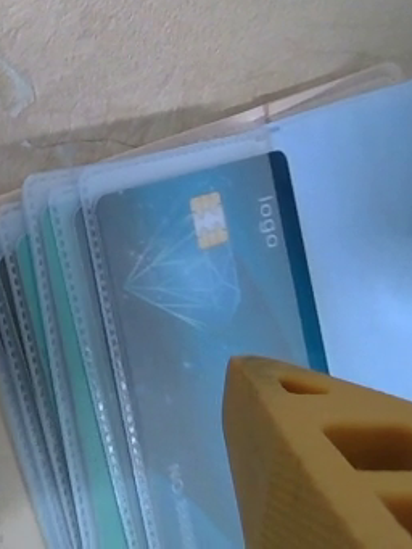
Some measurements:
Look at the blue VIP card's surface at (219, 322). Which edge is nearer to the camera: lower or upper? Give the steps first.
Normal (right, down, forward): (0.64, 0.07, -0.77)
Result: the upper edge

